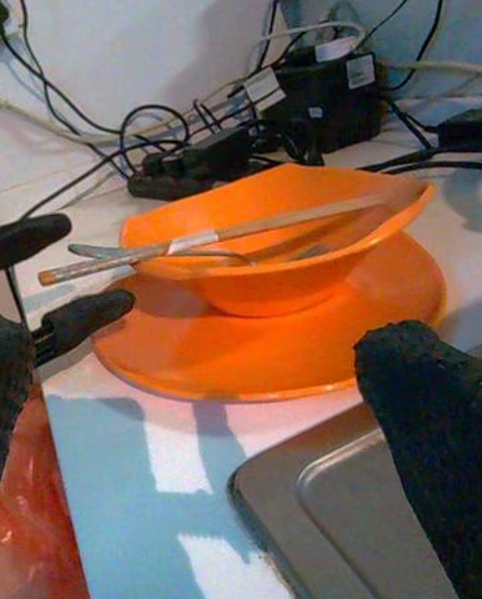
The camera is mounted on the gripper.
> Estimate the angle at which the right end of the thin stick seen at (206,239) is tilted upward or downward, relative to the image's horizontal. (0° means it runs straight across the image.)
14 degrees up
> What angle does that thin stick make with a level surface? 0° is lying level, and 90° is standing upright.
10 degrees
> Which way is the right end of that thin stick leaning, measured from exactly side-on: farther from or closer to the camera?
Farther
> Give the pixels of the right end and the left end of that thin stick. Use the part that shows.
(384,196) and (39,279)
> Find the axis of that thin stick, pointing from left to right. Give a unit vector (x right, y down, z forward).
(0.92, -0.25, 0.30)
